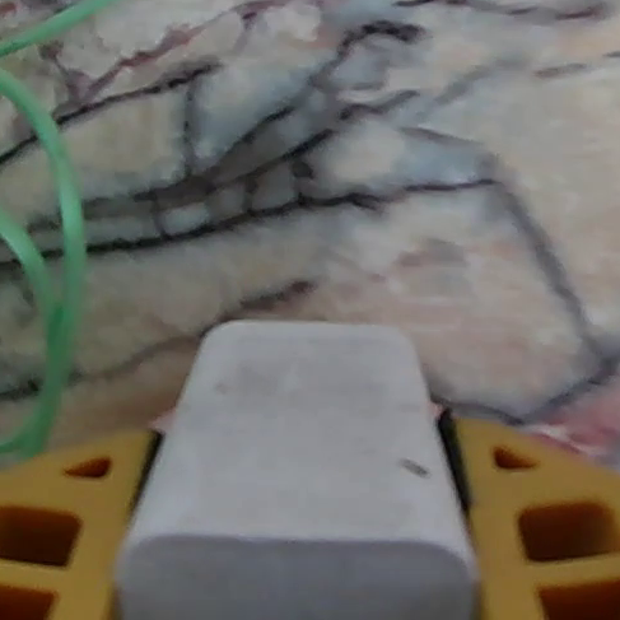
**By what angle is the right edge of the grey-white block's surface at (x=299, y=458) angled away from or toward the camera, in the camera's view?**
2 deg away

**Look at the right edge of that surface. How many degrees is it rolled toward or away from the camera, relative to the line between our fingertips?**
1 deg away

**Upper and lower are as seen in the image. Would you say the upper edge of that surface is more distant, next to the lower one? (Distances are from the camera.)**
yep

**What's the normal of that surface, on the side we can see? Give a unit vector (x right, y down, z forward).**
x=0.02, y=-0.96, z=-0.29

